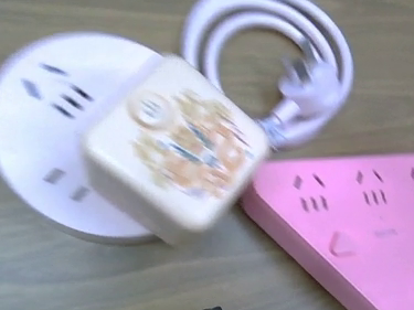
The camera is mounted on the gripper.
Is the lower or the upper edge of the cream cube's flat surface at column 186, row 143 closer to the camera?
the lower edge
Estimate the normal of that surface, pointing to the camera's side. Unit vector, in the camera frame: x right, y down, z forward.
[0.19, -0.30, -0.93]
